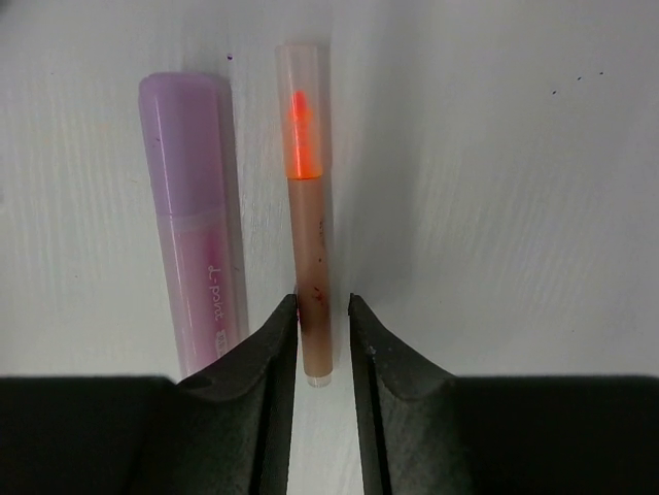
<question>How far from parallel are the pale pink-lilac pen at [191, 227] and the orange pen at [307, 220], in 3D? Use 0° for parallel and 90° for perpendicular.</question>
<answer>5 deg</answer>
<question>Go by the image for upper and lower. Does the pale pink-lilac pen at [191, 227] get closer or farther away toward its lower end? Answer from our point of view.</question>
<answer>farther away</answer>
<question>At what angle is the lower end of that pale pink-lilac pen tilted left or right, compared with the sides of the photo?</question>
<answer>7 deg right</answer>
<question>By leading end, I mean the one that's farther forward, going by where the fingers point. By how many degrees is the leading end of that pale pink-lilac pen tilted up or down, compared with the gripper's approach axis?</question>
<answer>61 deg up</answer>
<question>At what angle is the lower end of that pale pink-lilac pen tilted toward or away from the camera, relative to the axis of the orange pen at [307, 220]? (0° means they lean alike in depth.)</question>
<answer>4 deg away</answer>
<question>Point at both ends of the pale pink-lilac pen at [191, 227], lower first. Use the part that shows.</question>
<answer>[208, 372] and [173, 73]</answer>
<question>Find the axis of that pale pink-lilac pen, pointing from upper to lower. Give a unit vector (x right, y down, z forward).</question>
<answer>[0.00, 0.94, 0.34]</answer>
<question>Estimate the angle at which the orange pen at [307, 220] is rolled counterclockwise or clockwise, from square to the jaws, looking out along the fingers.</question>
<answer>3 deg counterclockwise</answer>
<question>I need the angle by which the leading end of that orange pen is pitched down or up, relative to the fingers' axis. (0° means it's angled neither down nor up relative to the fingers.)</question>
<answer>57 deg up</answer>
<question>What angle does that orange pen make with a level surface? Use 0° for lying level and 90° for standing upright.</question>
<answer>3 deg</answer>
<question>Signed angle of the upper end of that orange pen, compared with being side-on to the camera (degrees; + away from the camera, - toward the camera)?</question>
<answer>-15</answer>
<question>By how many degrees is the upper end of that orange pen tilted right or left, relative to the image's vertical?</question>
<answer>4 deg left</answer>
